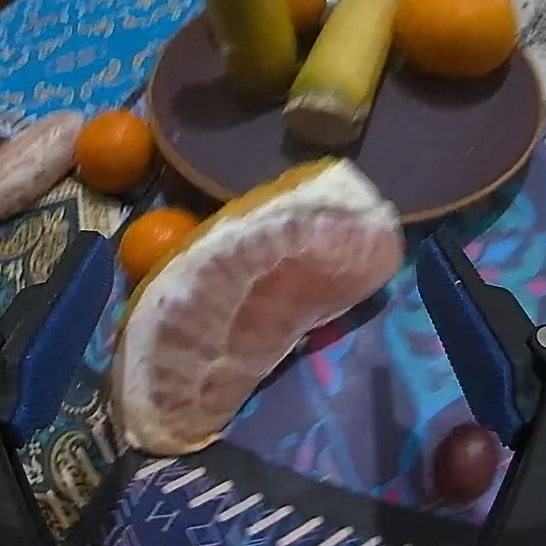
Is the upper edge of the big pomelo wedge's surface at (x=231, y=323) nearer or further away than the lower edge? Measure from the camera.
nearer
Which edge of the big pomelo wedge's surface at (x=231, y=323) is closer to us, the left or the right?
left
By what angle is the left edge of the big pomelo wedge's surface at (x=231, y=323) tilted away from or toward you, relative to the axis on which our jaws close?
toward by 12°
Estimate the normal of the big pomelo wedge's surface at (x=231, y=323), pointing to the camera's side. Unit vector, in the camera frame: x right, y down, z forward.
[0.24, 0.16, -0.96]
